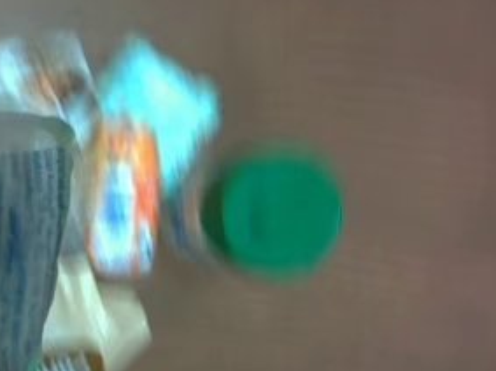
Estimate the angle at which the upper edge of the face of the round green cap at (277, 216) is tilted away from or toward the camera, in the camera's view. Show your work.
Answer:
Normal (right, down, forward): x=0.50, y=0.02, z=-0.86
Result: toward by 5 deg
